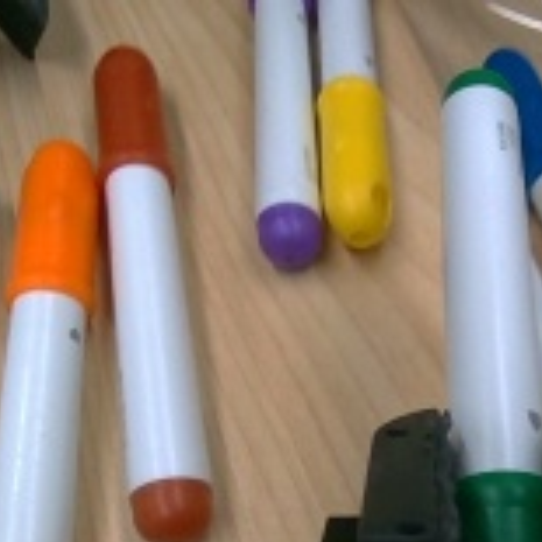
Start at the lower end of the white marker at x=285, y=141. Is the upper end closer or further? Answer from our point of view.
further
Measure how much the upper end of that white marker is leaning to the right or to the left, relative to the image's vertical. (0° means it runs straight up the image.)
2 degrees to the left
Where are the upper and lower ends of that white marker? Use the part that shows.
x=280, y=0 and x=290, y=267
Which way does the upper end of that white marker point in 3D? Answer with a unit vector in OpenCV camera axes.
x=0.00, y=-0.77, z=0.63
